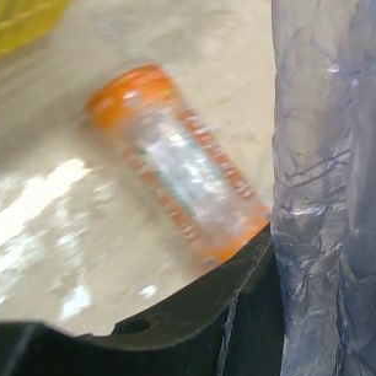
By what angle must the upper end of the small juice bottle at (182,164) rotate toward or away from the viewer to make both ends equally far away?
turn it 4° toward the viewer
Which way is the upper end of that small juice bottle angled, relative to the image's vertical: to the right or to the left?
to the left
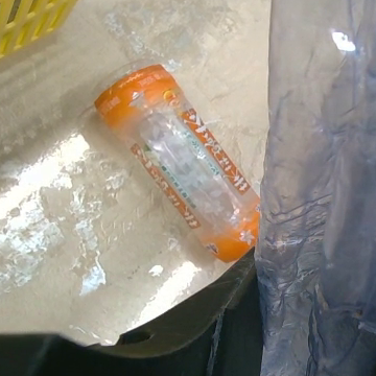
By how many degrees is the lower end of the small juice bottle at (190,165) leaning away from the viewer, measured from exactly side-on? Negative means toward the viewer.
1
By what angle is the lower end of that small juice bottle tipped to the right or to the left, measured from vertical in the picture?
35° to the right
